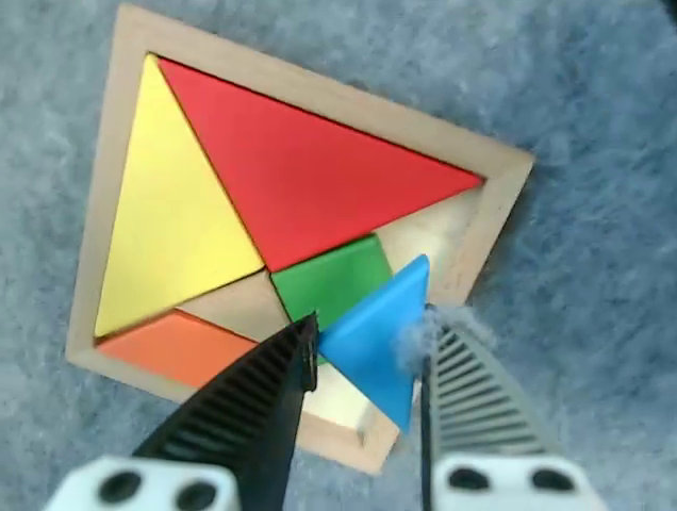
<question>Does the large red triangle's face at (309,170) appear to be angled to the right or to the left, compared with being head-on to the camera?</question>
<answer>Left.</answer>
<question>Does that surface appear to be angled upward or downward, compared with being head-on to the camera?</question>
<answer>Down.</answer>
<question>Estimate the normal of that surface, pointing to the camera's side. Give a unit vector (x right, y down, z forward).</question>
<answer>x=-0.11, y=0.33, z=-0.94</answer>
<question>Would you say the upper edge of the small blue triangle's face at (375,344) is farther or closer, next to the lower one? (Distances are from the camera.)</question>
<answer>Closer.</answer>
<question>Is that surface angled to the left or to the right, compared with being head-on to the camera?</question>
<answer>Right.</answer>
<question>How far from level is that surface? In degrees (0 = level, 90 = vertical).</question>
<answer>13 deg.</answer>
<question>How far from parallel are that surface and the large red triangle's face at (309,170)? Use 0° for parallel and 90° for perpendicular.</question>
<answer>12 deg.</answer>
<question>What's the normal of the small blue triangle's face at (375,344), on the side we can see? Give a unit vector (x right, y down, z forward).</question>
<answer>x=0.09, y=0.39, z=-0.92</answer>
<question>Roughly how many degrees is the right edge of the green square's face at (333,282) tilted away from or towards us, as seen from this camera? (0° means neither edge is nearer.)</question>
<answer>Towards by 4 deg.</answer>
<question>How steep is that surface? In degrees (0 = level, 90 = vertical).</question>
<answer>5 deg.</answer>
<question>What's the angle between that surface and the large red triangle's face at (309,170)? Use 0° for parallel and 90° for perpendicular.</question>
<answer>4 deg.</answer>
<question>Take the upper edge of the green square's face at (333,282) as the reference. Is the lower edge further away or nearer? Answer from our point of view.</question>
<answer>Further away.</answer>
